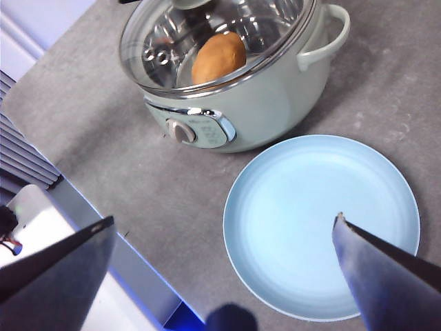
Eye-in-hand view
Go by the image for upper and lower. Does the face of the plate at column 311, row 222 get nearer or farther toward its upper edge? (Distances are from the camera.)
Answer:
Farther
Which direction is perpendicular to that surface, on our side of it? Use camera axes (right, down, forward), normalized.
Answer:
x=-0.35, y=-0.45, z=-0.82
